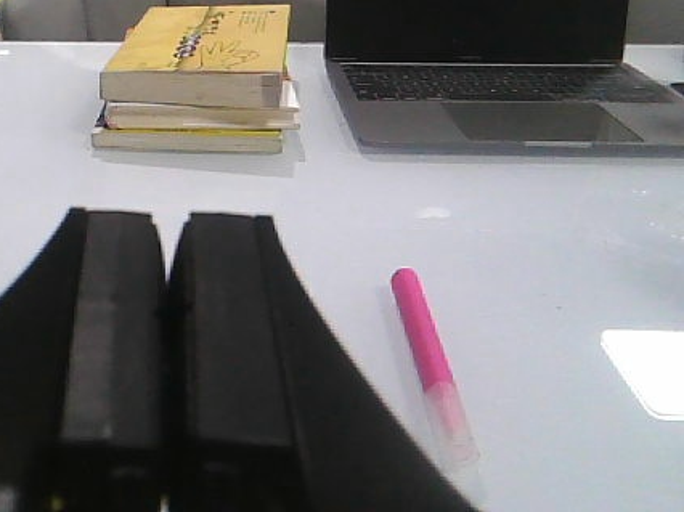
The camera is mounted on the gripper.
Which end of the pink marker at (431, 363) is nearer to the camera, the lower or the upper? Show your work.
Ends: upper (400, 268); lower (465, 467)
Axis, lower to upper (right, down, forward): x=-0.11, y=-0.57, z=0.81
Result: The lower end
